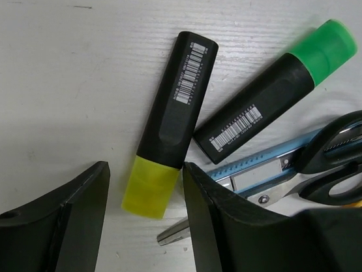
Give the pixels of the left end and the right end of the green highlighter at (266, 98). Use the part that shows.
(203, 150) and (349, 30)
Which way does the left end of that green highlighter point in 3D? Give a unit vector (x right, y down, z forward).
[-0.77, 0.64, -0.03]
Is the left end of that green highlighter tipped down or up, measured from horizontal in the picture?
down
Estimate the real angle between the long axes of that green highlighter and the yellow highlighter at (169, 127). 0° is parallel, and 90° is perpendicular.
31°
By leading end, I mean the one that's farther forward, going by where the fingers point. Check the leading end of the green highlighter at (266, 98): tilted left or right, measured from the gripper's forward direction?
right
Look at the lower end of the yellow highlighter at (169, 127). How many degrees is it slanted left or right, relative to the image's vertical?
20° left
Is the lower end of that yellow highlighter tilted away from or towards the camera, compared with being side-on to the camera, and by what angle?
0°
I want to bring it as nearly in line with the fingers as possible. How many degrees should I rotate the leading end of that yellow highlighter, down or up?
turn it 43° down
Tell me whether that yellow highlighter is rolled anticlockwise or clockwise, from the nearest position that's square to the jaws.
clockwise
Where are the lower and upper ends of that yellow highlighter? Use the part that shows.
(138, 215) and (202, 36)
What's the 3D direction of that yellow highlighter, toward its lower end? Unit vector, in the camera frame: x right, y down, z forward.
[-0.34, 0.94, 0.02]
